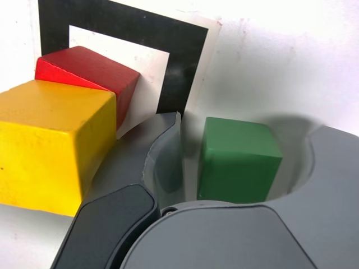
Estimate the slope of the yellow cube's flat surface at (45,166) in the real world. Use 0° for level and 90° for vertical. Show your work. Normal (right, down, forward): (-0.05, 0.46, -0.89)
Up: (-0.09, 0.48, -0.87)
Result: 3 deg.
